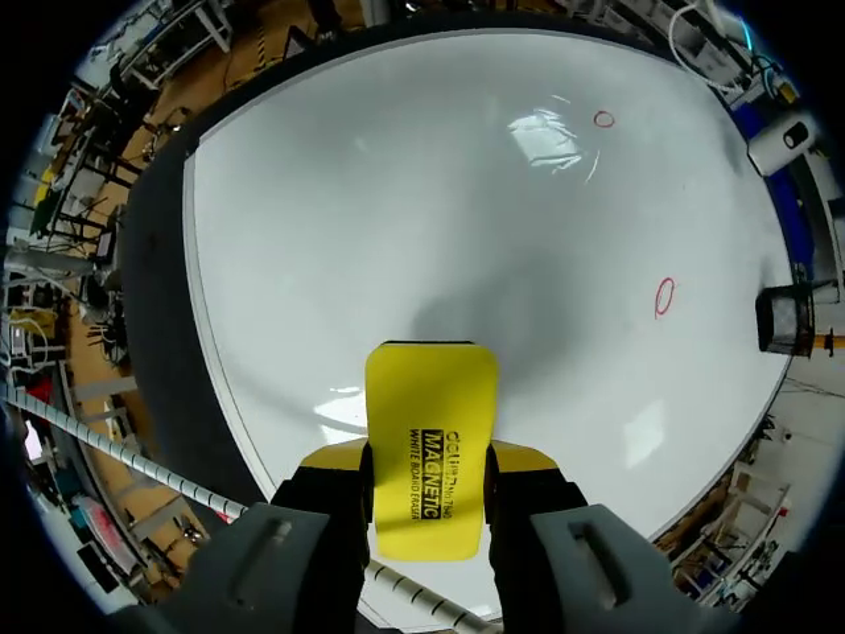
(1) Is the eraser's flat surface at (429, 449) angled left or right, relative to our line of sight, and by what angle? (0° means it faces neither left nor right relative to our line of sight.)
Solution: 0°
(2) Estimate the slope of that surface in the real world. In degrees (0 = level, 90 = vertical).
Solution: 2°
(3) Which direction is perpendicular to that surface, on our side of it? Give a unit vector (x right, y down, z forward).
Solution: x=-0.03, y=-0.07, z=-1.00
